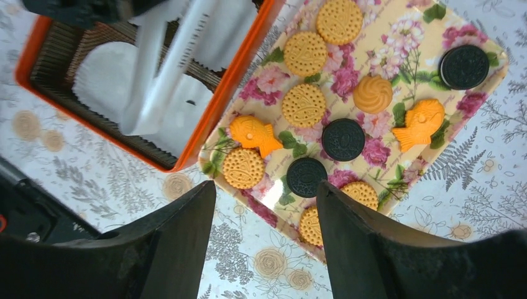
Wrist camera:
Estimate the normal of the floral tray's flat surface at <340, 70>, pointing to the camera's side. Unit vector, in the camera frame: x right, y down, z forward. (-0.09, 0.09, -0.99)
